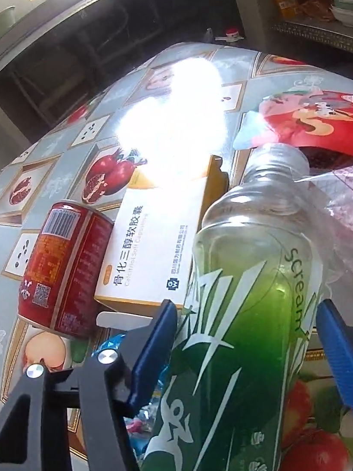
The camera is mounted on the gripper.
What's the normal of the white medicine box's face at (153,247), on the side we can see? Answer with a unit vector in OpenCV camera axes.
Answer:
[-0.39, -0.48, -0.79]
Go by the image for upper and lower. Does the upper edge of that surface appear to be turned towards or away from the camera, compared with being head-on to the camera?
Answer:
Away from the camera
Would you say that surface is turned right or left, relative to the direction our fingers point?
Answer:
Left
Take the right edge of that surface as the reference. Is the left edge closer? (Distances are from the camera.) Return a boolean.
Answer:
False
